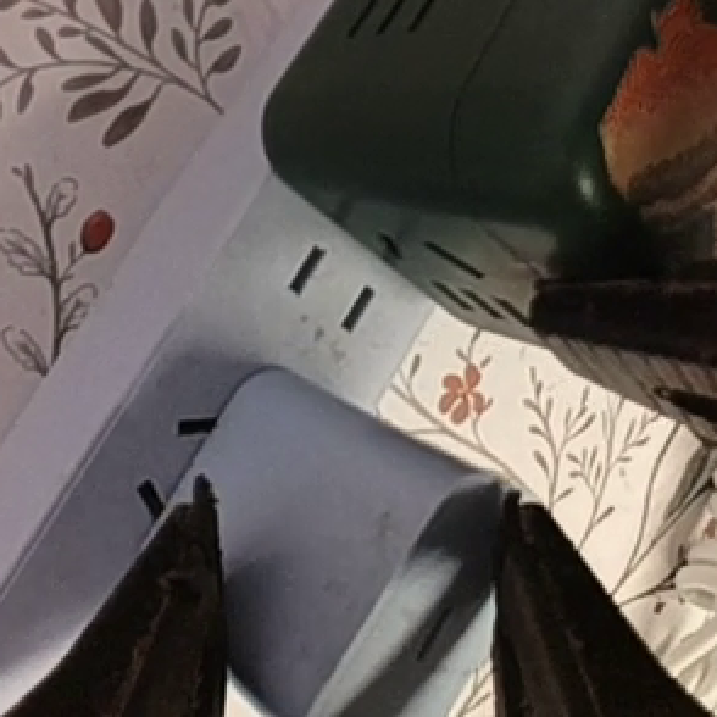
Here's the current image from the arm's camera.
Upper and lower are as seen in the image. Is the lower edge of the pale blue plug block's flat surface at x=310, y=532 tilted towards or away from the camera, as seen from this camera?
towards
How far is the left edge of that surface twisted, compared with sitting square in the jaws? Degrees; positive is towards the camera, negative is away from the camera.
-34
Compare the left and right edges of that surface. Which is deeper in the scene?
left
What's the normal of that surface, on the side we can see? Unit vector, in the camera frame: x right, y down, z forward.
x=-0.56, y=-0.42, z=-0.72
